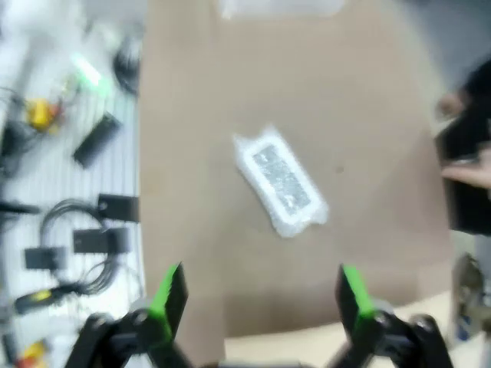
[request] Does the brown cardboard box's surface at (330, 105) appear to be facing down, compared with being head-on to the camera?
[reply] No
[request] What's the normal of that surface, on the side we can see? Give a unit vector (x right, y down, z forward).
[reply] x=0.01, y=-0.20, z=-0.98
